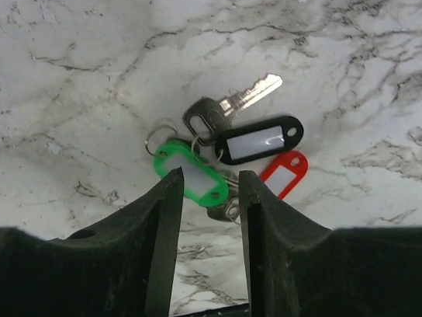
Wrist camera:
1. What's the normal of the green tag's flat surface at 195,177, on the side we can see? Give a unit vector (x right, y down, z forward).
(0.04, 0.51, -0.86)
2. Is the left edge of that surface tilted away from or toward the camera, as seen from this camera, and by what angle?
0 degrees
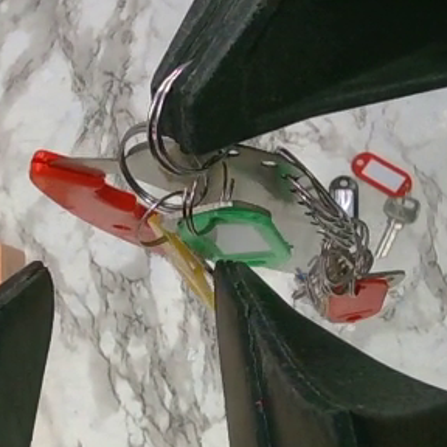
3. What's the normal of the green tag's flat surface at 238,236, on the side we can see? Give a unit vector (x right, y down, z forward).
(0.36, 0.69, -0.63)
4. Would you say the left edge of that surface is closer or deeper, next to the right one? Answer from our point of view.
closer
